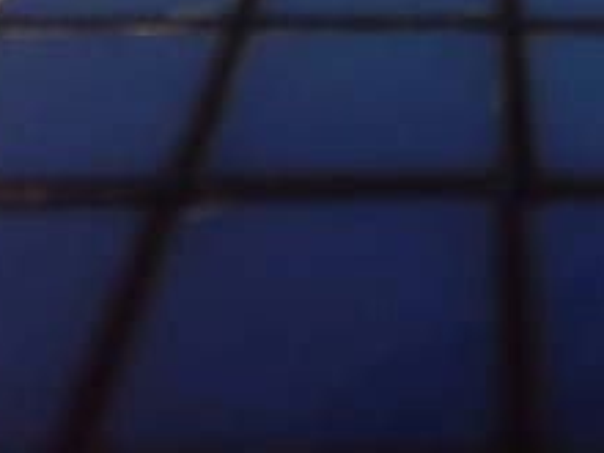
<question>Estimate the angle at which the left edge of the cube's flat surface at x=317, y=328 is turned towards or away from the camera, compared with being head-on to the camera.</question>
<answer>4 deg away.</answer>
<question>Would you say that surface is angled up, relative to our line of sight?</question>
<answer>Yes.</answer>
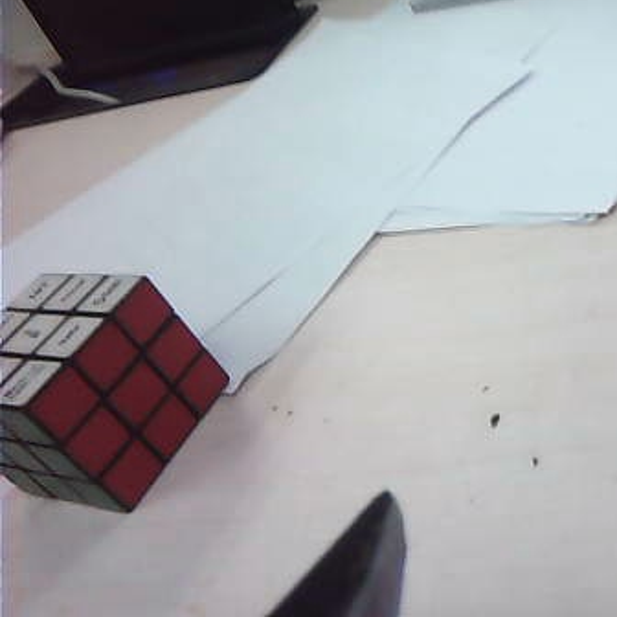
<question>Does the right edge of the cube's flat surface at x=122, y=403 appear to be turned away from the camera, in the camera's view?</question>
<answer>Yes.</answer>
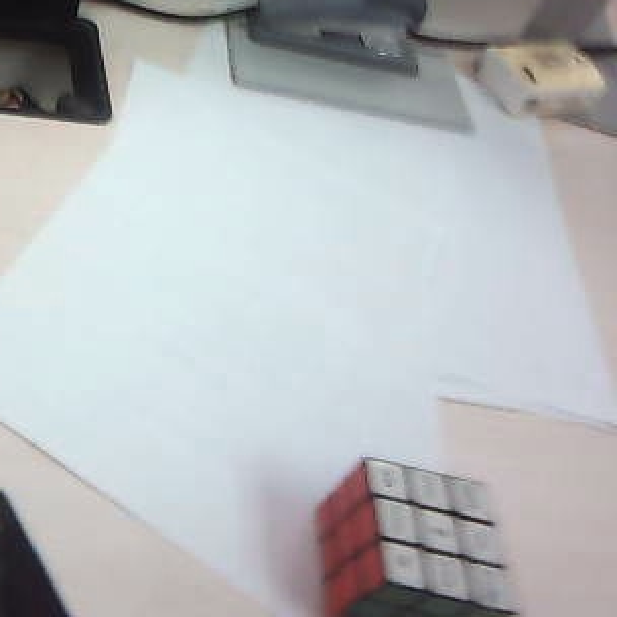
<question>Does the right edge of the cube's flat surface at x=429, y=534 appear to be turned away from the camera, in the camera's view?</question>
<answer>Yes.</answer>
